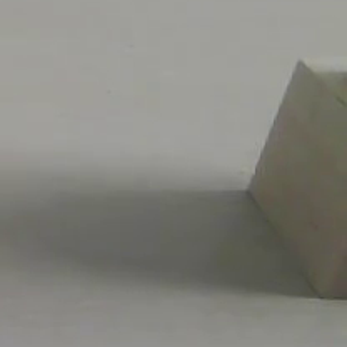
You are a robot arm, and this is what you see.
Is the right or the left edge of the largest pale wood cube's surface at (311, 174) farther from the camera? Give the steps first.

Normal (right, down, forward): [-0.93, -0.03, -0.37]
Result: Left.

